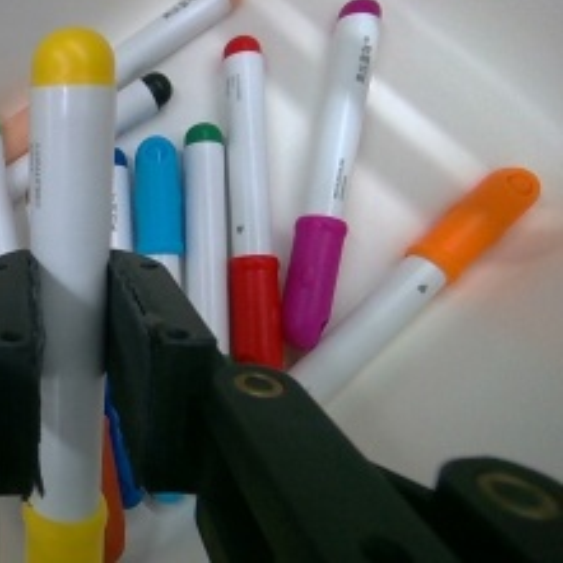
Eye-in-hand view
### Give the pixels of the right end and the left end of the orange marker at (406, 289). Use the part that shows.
(528, 171) and (305, 389)

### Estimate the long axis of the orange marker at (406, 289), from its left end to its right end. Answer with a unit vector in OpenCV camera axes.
[0.66, -0.73, 0.18]

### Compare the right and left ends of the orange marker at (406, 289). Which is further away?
Right.

